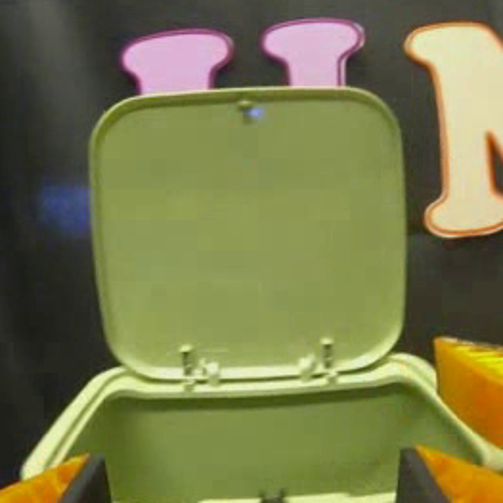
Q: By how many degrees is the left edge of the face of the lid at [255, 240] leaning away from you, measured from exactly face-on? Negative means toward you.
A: -5
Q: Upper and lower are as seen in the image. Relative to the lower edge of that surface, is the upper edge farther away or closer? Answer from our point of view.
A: Closer.
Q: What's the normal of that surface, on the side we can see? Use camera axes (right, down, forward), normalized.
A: [0.07, 0.26, -0.96]
